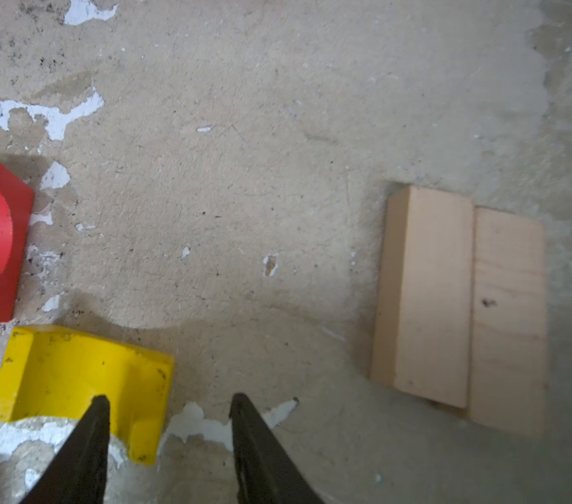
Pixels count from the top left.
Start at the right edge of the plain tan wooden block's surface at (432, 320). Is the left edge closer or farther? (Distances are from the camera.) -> Closer
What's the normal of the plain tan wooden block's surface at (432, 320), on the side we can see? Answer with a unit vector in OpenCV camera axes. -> [0.26, -0.21, -0.94]
